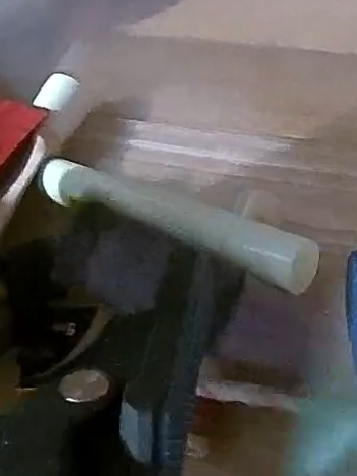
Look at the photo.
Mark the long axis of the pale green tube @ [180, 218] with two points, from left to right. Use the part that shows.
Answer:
[43, 165] and [318, 267]
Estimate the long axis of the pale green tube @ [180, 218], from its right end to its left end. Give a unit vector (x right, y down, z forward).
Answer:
x=-0.75, y=-0.29, z=0.60
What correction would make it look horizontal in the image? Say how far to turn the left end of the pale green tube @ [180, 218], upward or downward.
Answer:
turn it down by 20 degrees
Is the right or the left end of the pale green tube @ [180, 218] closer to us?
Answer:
right
